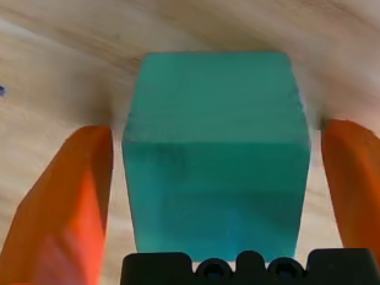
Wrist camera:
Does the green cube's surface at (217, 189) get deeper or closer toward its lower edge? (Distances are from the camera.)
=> Deeper.
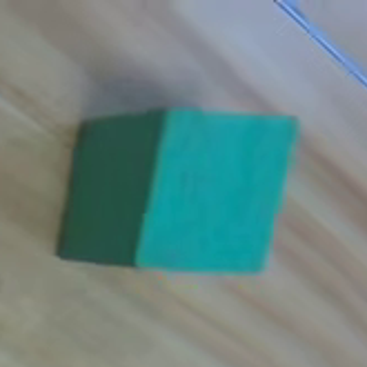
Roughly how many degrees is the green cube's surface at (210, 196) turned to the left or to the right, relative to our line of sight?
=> 37 degrees right.
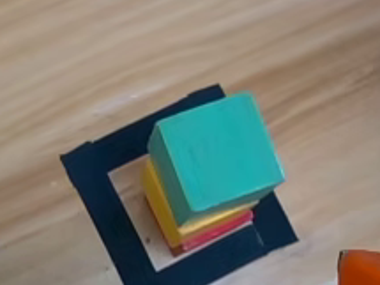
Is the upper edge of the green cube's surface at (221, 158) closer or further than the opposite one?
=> Further.
